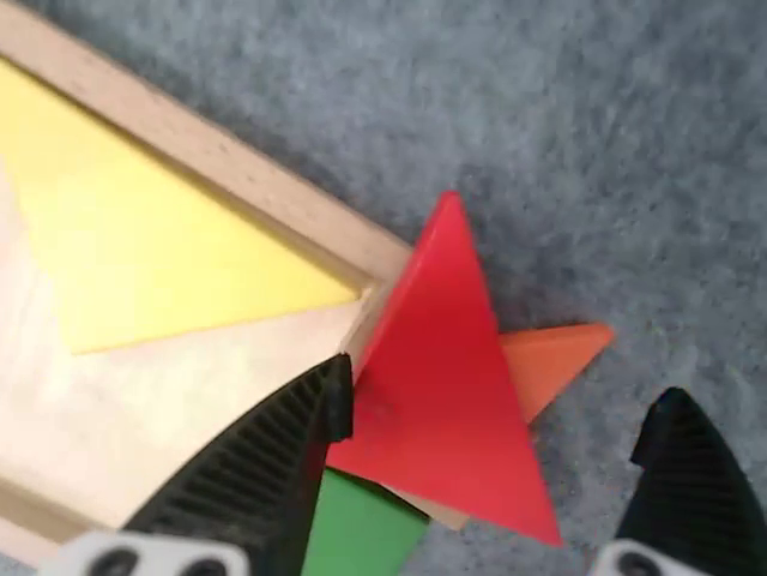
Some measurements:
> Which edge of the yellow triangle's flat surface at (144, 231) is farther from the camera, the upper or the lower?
Lower.
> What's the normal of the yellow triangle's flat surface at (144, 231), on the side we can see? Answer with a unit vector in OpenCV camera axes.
[0.01, 0.23, -0.97]
